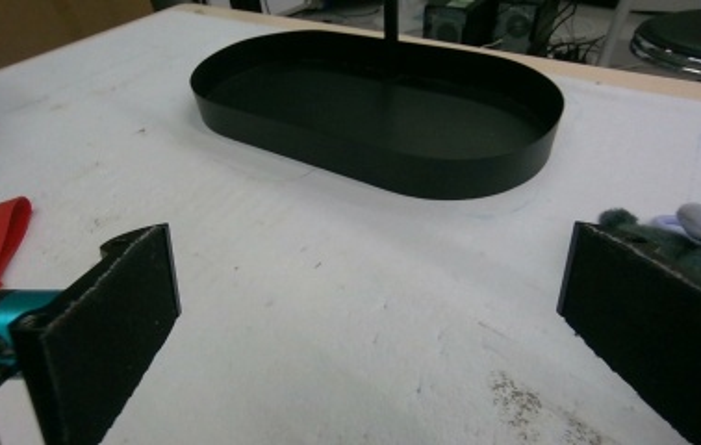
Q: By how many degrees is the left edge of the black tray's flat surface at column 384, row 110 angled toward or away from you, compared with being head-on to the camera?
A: Away by 2 degrees
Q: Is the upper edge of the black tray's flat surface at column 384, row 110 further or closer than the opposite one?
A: Further
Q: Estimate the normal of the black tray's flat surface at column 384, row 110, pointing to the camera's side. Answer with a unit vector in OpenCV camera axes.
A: x=-0.06, y=-0.70, z=-0.71
